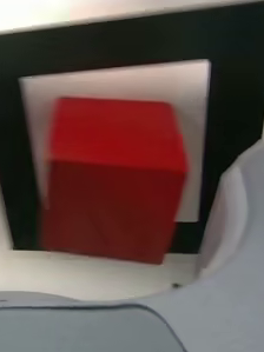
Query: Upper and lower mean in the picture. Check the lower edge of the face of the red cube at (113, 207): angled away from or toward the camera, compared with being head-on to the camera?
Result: Away.
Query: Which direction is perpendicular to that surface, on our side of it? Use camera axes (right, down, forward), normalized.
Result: x=0.05, y=0.59, z=-0.81
